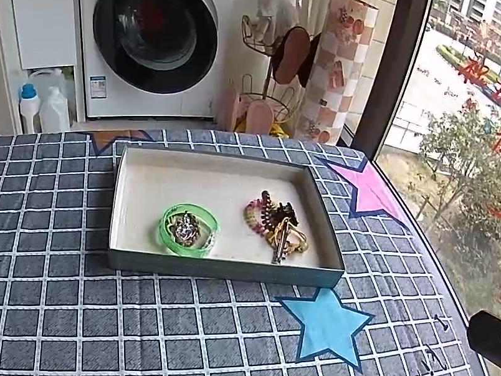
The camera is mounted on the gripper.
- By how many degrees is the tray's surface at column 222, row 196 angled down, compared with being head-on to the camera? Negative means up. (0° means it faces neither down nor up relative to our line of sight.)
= -50
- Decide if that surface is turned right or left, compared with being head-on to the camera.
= right
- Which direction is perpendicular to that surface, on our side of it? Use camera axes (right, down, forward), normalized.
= x=0.23, y=-0.76, z=-0.60
